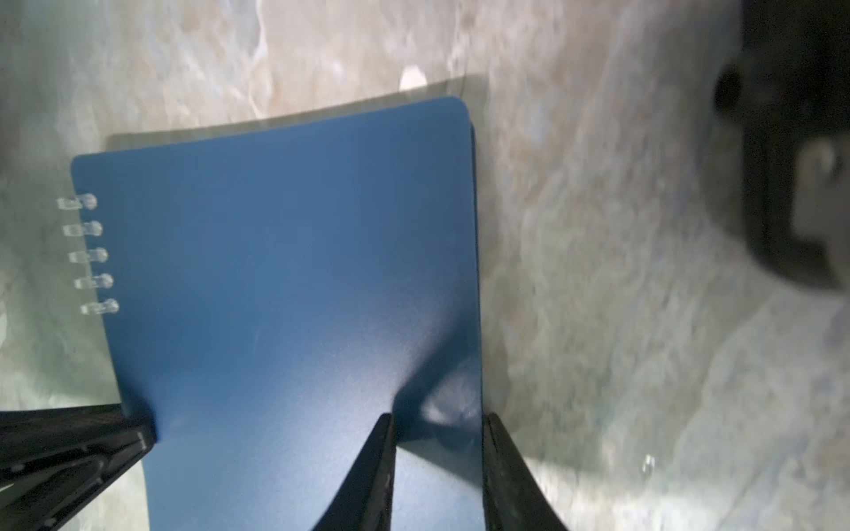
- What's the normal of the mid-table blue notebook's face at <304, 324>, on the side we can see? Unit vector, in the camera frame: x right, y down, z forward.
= (-0.21, 0.15, -0.97)
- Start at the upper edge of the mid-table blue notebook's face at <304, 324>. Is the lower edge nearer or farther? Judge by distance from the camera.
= farther
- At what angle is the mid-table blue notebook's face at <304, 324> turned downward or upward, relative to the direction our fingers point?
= 18 degrees upward
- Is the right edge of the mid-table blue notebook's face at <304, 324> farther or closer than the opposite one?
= closer
